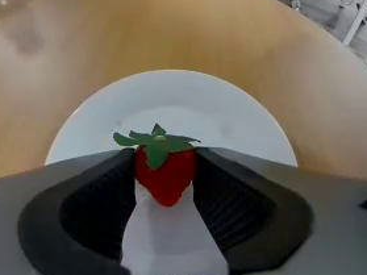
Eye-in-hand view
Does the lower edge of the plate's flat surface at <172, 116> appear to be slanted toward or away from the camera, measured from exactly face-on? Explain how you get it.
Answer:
Normal (right, down, forward): [0.01, -0.43, -0.90]
Result: toward
